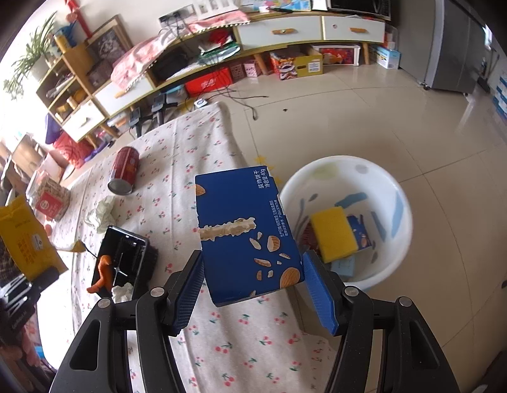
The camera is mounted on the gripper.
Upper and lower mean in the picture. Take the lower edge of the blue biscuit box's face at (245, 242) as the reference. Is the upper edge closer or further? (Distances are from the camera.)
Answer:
Further
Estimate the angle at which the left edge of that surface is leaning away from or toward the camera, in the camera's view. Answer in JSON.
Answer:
{"direction": "toward", "degrees": 4}
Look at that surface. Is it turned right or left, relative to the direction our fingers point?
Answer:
Right
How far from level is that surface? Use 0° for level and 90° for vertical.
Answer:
18°
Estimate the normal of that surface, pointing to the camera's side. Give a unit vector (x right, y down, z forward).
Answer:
(0.11, -0.48, -0.87)
